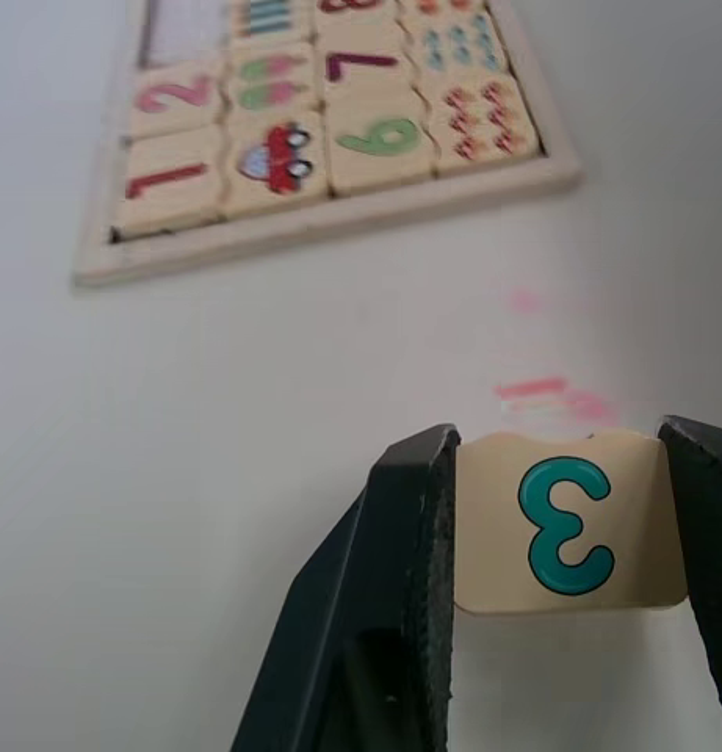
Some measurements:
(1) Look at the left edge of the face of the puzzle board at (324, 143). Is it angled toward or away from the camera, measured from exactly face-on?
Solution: away
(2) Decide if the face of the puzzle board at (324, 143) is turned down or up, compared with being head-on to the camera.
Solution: up
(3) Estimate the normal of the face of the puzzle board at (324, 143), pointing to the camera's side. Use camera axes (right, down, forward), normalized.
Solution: (-0.24, -0.50, -0.83)
